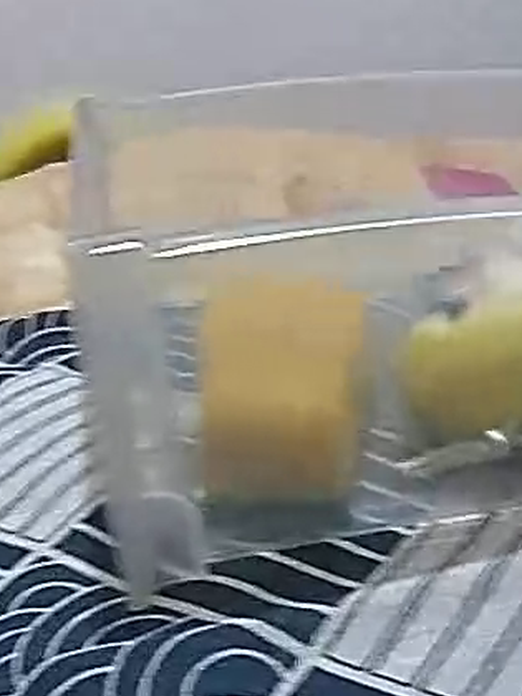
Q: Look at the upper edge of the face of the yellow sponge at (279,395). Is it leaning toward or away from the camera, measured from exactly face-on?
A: toward
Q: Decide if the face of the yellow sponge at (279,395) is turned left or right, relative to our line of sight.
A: right
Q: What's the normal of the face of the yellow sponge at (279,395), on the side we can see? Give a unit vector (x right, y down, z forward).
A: [0.18, 0.47, -0.86]
